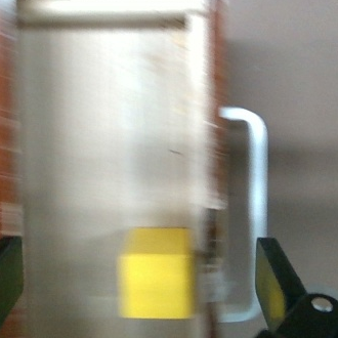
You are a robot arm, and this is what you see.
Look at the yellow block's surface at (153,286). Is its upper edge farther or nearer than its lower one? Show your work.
Normal (right, down, forward): [-0.07, 0.29, -0.96]
Result: nearer

